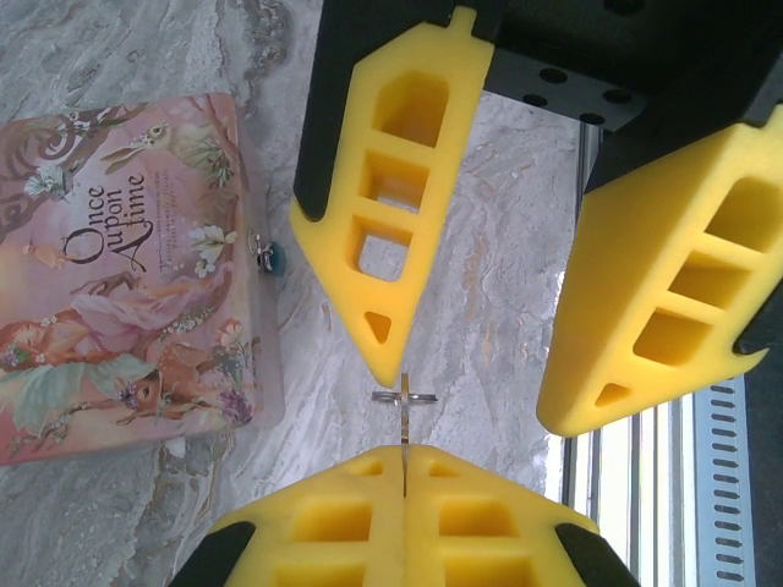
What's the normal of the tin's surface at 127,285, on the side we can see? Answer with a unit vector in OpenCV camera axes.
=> (-0.02, -0.29, -0.96)
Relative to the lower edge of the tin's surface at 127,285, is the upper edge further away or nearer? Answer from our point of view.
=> Further away.
